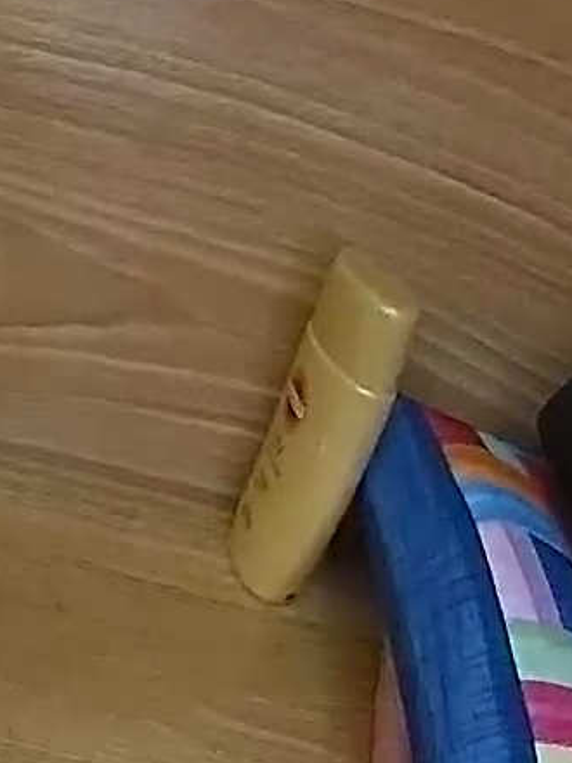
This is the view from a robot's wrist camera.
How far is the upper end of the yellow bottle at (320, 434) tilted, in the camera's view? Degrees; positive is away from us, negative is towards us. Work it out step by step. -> Ends: upper (380, 268); lower (249, 595)
Axis, lower to upper (right, down, forward): (0.35, -0.84, -0.41)
Result: -26
